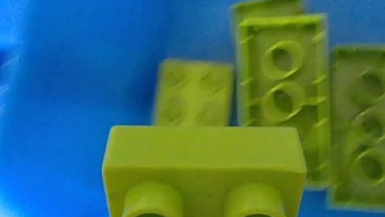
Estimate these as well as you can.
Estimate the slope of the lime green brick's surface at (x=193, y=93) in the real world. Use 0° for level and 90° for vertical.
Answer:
5°
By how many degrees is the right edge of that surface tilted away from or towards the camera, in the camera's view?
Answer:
towards the camera by 16°
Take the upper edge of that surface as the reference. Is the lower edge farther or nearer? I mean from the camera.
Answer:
nearer
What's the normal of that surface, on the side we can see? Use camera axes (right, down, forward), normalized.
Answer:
[-0.27, -0.11, -0.96]
